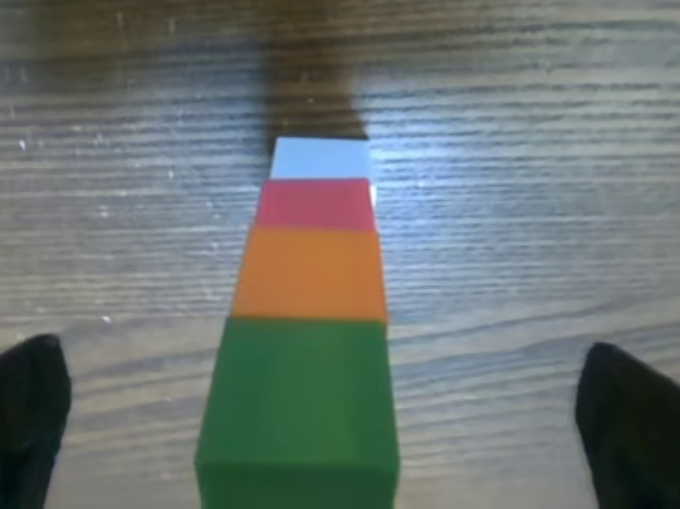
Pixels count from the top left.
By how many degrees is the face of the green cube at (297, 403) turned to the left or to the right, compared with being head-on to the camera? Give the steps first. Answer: Normal (right, down, forward): x=0.05, y=-0.79, z=-0.61
Result: 1 degree right.
